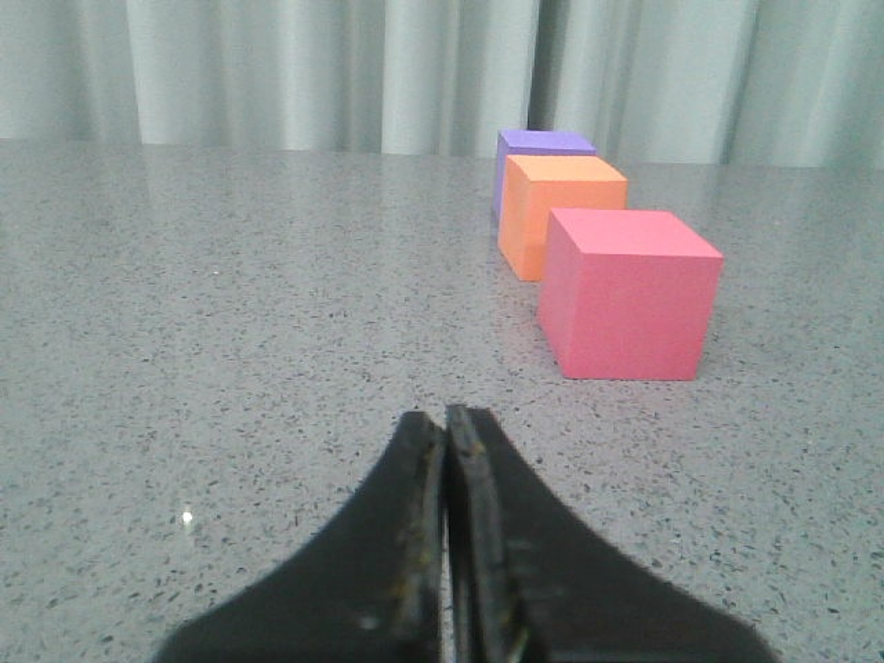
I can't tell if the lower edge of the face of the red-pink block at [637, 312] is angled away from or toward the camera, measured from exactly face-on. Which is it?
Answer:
Away.
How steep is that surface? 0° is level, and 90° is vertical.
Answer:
89 degrees.
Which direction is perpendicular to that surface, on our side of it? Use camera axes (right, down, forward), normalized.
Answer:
(0.05, 0.47, -0.88)
